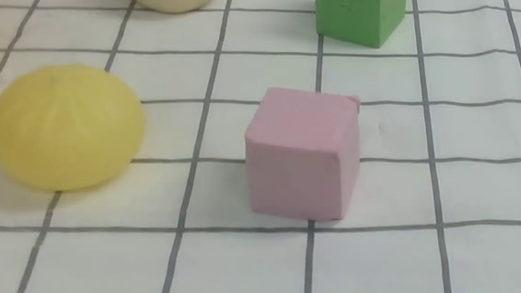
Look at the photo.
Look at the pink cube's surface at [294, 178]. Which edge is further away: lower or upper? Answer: the lower edge
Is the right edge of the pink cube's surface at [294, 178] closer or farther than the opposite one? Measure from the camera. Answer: closer
